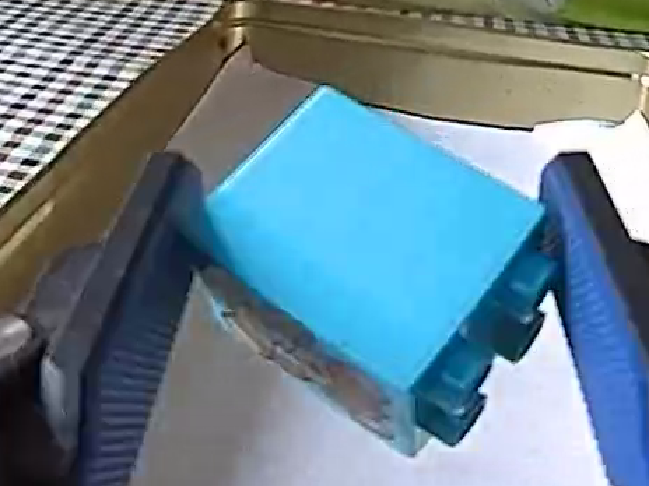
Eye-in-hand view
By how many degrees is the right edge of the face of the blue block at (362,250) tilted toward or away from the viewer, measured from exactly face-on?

toward by 6 deg

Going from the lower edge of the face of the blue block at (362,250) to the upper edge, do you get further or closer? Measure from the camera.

further

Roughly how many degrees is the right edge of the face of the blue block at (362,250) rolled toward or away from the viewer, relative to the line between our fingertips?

toward by 6 deg

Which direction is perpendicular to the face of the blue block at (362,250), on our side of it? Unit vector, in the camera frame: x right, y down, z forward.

(-0.12, -0.50, -0.86)

